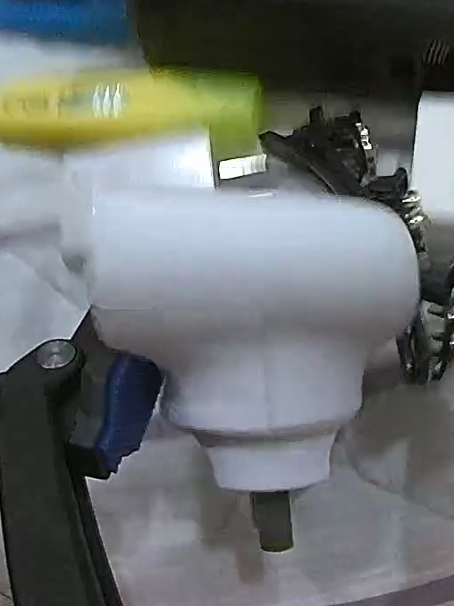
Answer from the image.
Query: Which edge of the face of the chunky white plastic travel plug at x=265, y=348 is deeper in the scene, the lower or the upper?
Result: lower
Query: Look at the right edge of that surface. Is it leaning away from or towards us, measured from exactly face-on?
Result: away
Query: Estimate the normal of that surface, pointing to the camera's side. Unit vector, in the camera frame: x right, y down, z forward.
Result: (0.13, 0.25, -0.96)
